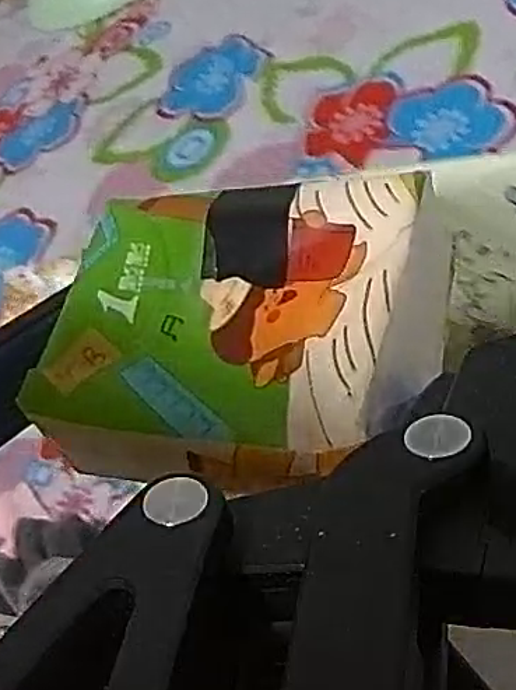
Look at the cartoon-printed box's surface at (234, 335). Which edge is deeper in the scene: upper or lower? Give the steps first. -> Normal (right, down, forward): (-0.42, -0.48, -0.77)
Result: the upper edge
